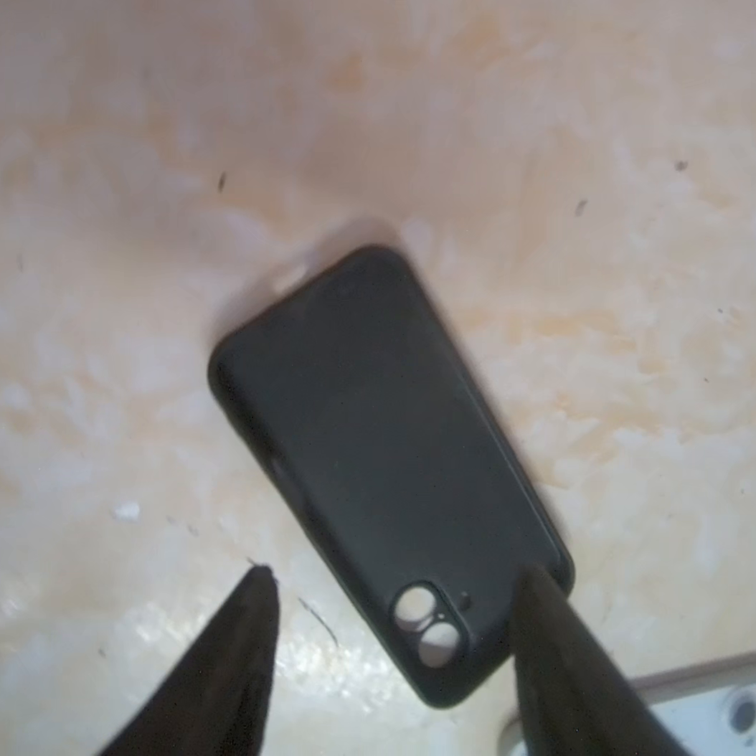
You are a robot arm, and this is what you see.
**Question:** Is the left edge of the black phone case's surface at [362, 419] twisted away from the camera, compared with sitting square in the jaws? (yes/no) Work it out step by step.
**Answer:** Normal (right, down, forward): (0.14, 0.19, -0.97)
Line between the fingertips: (1.00, 0.00, -0.02)
Result: no

